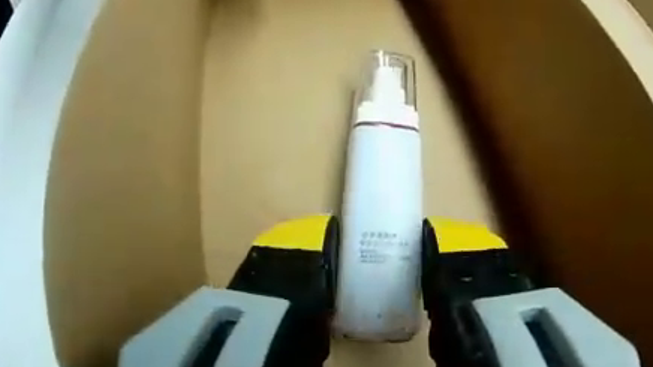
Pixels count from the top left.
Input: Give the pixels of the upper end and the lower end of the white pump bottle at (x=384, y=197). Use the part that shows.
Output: (x=390, y=51) and (x=374, y=340)
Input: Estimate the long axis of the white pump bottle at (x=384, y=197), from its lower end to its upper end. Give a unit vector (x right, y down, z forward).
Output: [0.13, -0.95, 0.30]
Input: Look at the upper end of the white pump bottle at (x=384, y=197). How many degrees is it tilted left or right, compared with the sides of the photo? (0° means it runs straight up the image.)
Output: 3° right
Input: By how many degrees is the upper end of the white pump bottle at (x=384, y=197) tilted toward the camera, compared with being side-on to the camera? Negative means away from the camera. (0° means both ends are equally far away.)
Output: -20
